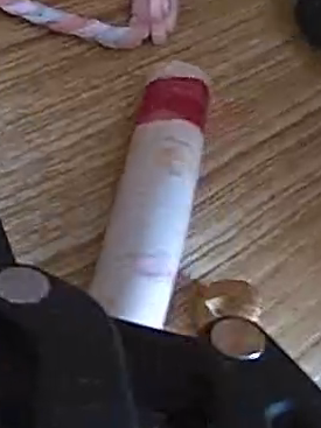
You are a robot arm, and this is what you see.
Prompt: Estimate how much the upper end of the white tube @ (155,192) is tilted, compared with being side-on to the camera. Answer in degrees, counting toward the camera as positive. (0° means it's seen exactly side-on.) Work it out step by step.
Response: Ends: upper (182,62); lower (120,320)
Axis, lower to upper (right, down, forward): [0.20, -0.90, 0.39]
Result: -25

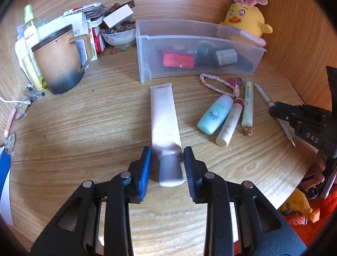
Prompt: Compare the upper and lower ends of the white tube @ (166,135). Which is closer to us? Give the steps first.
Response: Ends: lower (172,186); upper (160,84)
Axis, upper to lower (right, down, forward): [0.11, 0.83, -0.55]
Result: Lower

